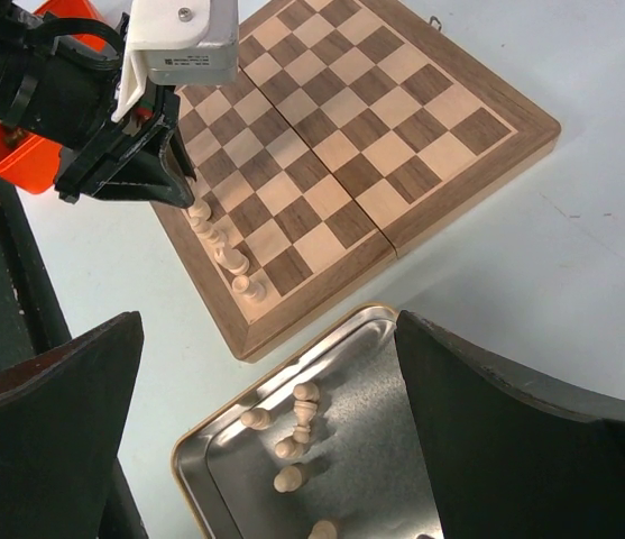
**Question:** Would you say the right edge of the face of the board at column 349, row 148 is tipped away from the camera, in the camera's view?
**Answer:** no

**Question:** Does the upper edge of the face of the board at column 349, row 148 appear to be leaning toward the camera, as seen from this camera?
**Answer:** no

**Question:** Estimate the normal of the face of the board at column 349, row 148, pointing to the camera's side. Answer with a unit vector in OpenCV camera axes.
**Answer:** x=-0.24, y=-0.31, z=-0.92

